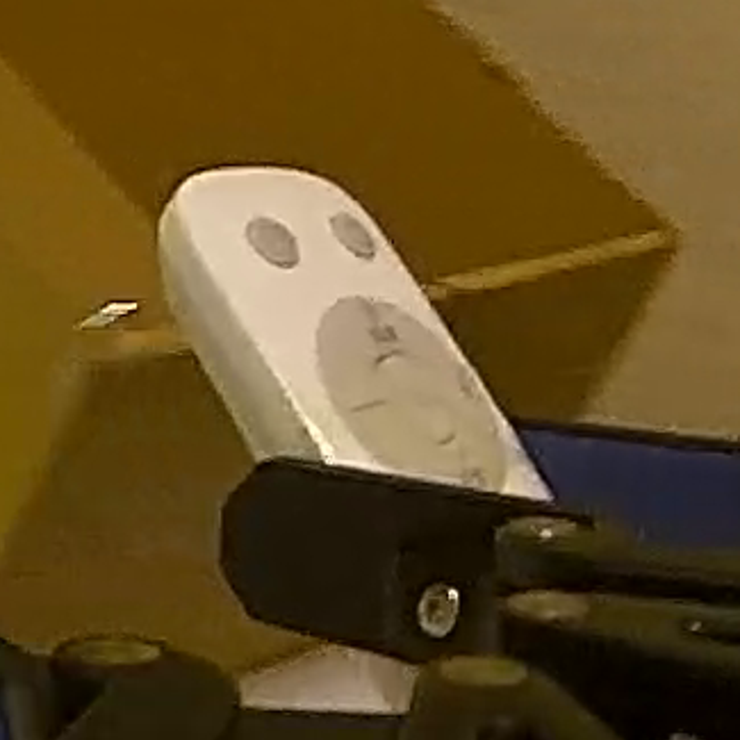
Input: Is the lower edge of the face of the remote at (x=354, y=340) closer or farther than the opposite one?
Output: closer
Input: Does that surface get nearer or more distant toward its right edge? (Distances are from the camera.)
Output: more distant
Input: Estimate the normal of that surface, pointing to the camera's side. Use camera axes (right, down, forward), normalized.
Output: (0.56, -0.61, -0.57)
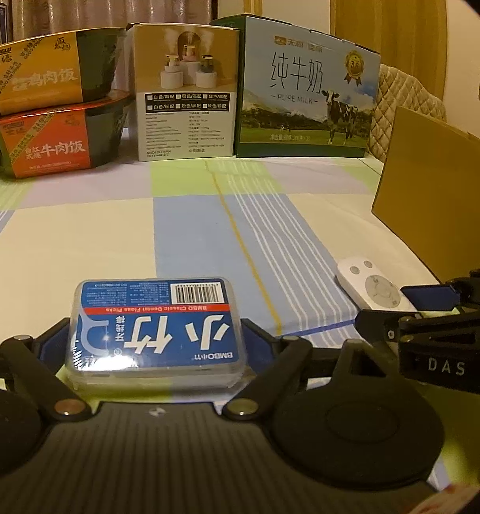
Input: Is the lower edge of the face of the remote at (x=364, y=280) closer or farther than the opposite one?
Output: closer
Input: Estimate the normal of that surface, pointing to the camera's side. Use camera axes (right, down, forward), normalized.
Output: (0.03, -0.80, -0.60)
